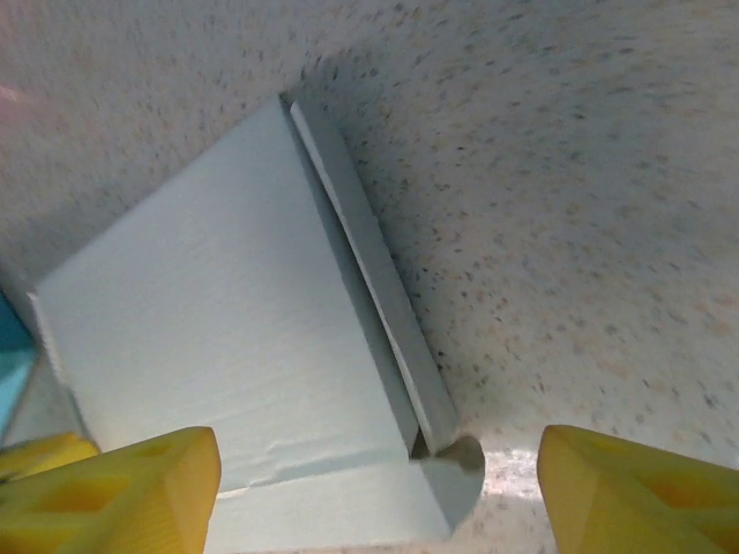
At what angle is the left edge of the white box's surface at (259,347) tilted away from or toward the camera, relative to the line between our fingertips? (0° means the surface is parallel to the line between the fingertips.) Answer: Away from the camera by 28°.
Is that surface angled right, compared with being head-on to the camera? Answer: No.
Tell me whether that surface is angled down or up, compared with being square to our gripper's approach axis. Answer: Up.
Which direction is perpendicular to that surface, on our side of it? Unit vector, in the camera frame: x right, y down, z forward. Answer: x=-0.48, y=0.06, z=-0.88
